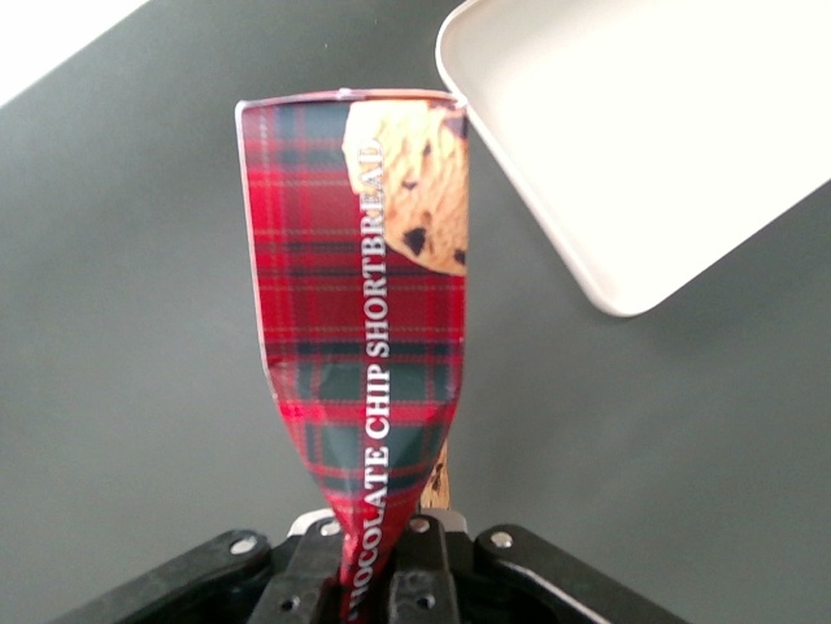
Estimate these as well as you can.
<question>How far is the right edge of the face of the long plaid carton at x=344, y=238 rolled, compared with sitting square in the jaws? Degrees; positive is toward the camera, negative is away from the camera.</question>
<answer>0</answer>
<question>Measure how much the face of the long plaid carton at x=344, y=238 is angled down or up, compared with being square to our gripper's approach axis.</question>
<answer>4° down</answer>
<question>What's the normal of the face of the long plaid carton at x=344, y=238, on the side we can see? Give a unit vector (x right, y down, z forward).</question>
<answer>x=0.00, y=0.22, z=-0.97</answer>
